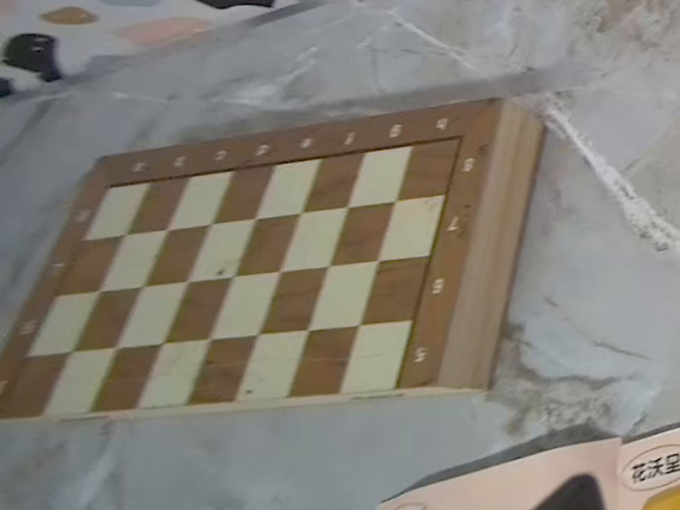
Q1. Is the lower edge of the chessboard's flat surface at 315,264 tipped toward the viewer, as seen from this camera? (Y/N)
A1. Y

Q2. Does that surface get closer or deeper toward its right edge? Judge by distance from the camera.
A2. closer

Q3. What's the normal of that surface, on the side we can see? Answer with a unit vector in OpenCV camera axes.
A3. [-0.75, -0.30, -0.59]

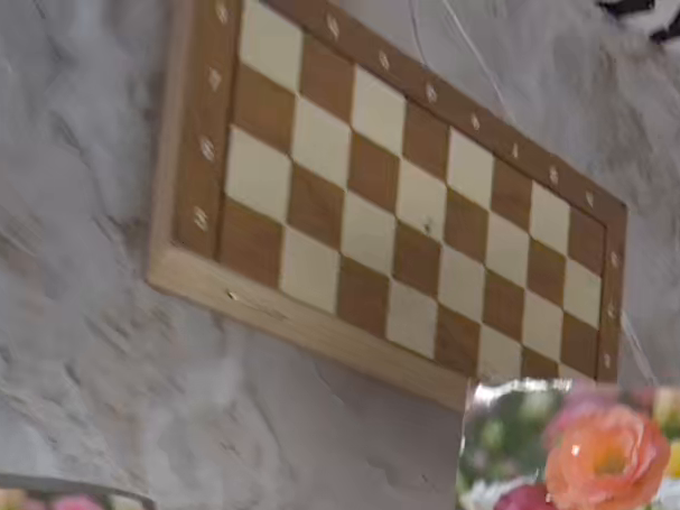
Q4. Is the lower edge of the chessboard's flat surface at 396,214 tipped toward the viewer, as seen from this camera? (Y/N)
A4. Y

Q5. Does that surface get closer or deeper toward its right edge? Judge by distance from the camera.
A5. deeper

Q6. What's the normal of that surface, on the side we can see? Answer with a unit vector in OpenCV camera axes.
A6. [0.55, -0.41, -0.73]

